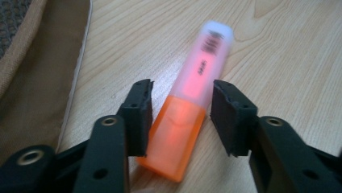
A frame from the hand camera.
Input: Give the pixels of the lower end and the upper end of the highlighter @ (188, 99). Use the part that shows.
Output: (156, 173) and (220, 23)
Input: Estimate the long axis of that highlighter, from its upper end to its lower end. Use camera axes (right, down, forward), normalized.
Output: [-0.39, 0.80, -0.45]
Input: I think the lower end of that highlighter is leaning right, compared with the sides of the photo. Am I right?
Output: No.
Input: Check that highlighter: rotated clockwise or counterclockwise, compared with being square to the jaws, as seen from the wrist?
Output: Clockwise.
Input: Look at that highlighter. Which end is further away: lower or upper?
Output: The upper end.
